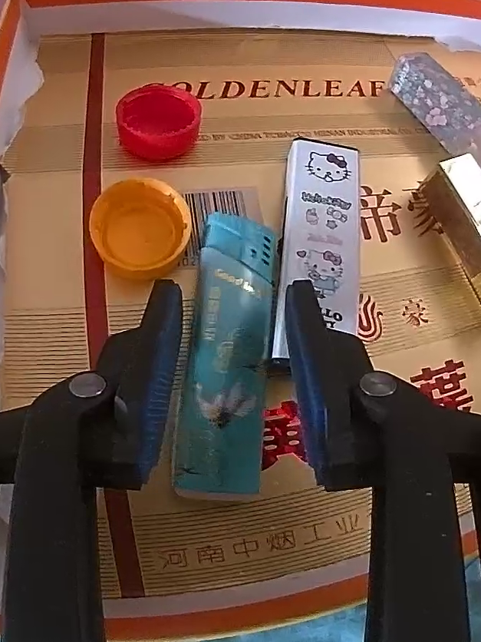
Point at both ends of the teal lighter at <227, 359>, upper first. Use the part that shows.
<243, 216> and <211, 499>
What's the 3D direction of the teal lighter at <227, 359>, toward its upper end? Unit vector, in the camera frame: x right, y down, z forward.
(0.10, -0.95, 0.30)
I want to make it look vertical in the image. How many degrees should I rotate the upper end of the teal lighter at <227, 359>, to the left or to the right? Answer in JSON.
{"turn": "left", "degrees": 7}
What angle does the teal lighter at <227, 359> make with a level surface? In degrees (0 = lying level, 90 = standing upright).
3°
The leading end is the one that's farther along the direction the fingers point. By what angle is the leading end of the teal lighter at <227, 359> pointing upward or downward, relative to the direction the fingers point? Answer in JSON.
{"direction": "up", "degrees": 39}
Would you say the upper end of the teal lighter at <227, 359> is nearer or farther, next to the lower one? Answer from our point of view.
Farther
